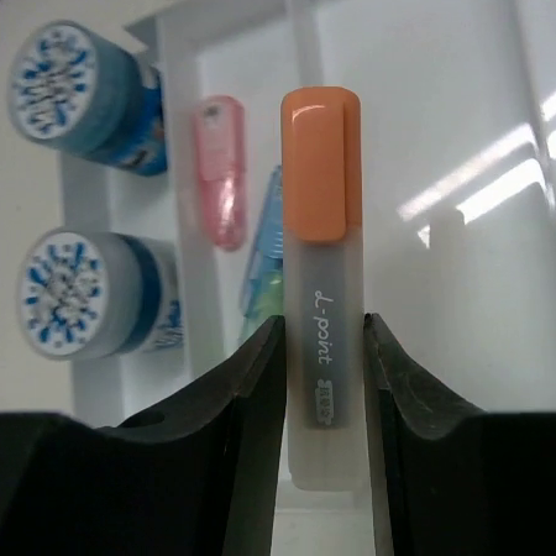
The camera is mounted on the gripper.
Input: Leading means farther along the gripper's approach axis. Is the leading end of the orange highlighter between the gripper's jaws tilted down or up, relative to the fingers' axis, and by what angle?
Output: Up by 44 degrees
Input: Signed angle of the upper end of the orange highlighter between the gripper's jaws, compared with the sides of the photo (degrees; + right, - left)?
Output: 0
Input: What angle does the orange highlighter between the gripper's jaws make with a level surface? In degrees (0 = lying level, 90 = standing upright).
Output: 9 degrees
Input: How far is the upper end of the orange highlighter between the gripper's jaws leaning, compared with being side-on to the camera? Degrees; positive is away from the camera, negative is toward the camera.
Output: -8
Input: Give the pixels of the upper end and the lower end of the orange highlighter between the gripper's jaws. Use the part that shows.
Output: <324, 87> and <325, 490>
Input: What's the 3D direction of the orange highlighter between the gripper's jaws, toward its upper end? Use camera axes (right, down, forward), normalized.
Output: [-0.01, -0.99, -0.10]
